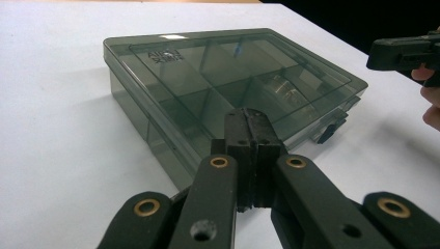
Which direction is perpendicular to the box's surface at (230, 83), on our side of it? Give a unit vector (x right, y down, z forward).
x=0.29, y=-0.70, z=-0.66
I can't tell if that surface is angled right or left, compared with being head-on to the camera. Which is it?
right
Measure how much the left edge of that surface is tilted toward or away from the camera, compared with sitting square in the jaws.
toward the camera by 17 degrees
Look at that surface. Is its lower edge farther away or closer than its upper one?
closer
